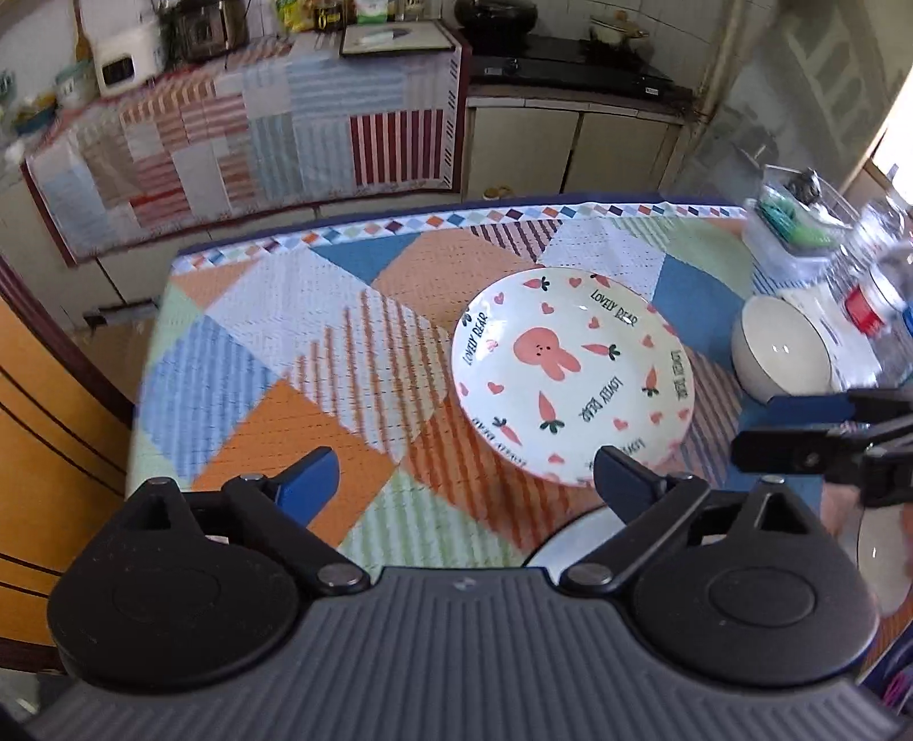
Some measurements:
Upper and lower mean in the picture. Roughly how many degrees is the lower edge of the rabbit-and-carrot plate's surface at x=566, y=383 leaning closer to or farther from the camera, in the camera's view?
closer by 31 degrees
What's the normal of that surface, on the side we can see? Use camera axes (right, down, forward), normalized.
[0.05, -0.52, -0.85]
